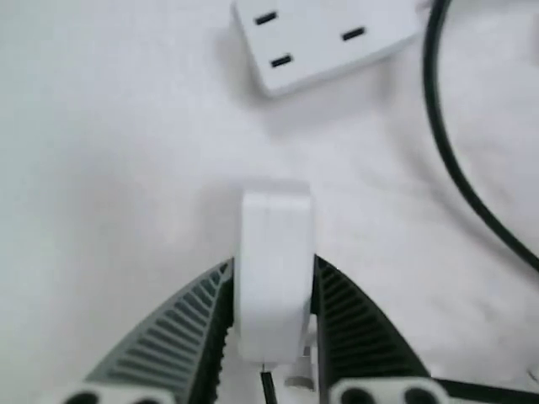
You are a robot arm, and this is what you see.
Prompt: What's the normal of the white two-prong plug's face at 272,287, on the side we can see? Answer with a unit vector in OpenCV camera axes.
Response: x=0.04, y=0.15, z=-0.99

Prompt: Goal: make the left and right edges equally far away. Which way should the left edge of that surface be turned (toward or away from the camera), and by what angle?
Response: Turn it 3 deg away from the camera

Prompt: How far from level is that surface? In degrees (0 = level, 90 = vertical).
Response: 12 deg

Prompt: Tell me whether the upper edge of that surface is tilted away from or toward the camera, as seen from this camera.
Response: Toward the camera

